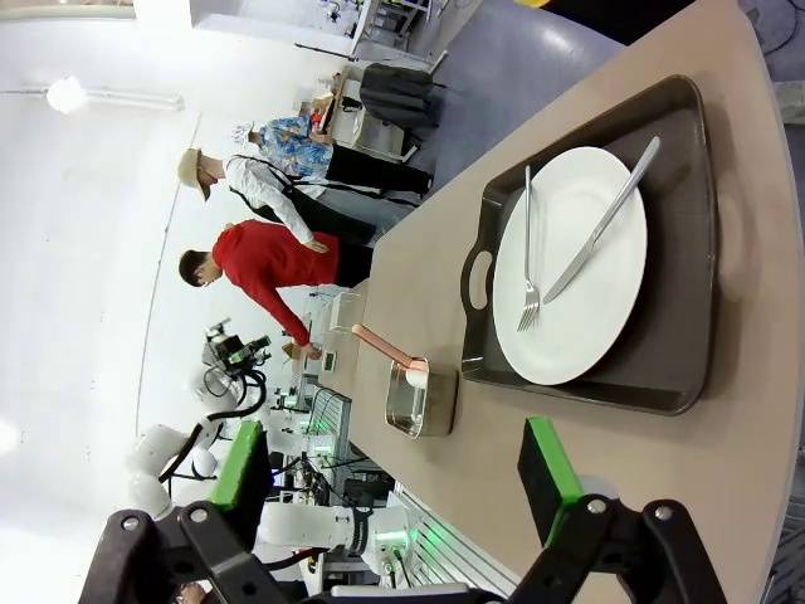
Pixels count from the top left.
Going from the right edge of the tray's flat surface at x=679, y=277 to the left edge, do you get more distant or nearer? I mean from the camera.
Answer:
more distant
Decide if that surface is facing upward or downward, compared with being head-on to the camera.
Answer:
up
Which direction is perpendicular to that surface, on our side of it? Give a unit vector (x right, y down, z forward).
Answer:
x=-0.90, y=-0.17, z=-0.39
